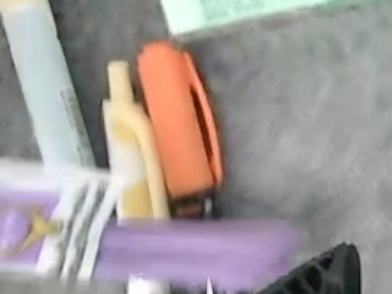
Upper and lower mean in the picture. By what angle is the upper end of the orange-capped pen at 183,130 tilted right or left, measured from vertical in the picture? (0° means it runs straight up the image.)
left by 13°
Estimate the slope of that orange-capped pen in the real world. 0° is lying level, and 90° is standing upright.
1°
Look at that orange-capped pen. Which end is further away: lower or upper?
upper
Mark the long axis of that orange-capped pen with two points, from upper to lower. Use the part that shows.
162,40 and 204,217
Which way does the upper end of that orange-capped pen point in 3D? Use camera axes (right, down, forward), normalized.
(-0.21, -0.97, 0.12)
